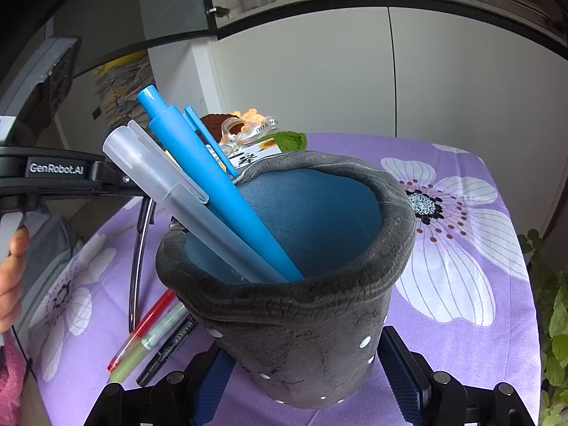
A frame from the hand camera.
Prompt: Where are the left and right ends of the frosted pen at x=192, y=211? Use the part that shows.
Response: x=114, y=129 and x=277, y=290

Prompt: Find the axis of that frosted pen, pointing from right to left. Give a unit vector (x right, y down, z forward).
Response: x=-0.59, y=-0.71, z=-0.39

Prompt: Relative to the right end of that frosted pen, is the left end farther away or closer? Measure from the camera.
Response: Closer

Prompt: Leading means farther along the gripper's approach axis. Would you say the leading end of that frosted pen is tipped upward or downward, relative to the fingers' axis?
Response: Down

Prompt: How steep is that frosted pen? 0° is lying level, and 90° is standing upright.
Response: 65 degrees

